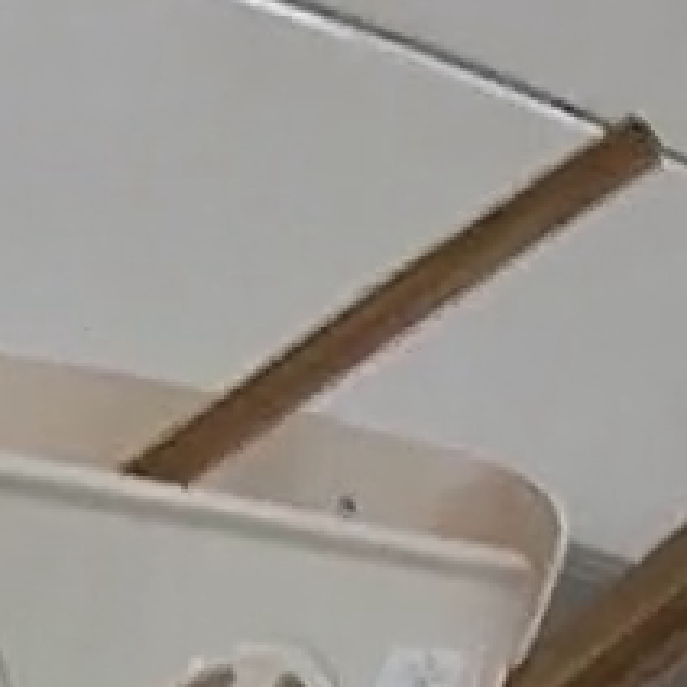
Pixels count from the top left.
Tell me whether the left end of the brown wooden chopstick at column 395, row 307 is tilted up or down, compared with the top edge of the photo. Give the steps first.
Ends: left column 138, row 487; right column 652, row 134
Result: down

